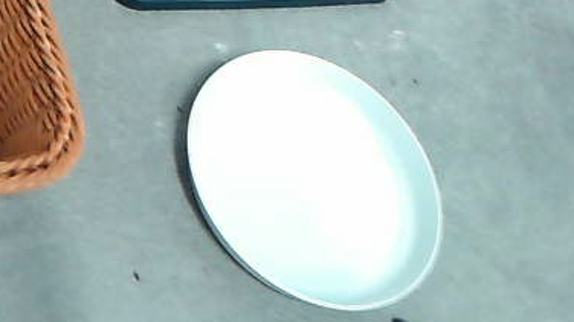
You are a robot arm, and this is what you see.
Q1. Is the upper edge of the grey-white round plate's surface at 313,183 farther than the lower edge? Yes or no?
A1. yes

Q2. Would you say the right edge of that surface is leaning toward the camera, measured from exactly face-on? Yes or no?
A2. no

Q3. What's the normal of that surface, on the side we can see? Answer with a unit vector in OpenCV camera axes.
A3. [0.50, -0.45, -0.74]

